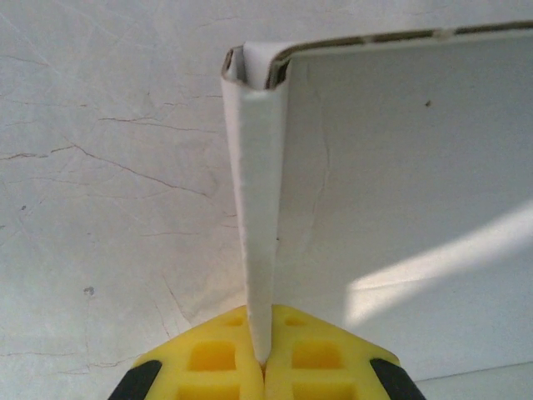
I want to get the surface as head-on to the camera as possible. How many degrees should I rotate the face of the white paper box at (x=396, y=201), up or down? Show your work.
Normal (right, down, forward): [0.05, 0.00, -1.00]
Result: 0 degrees
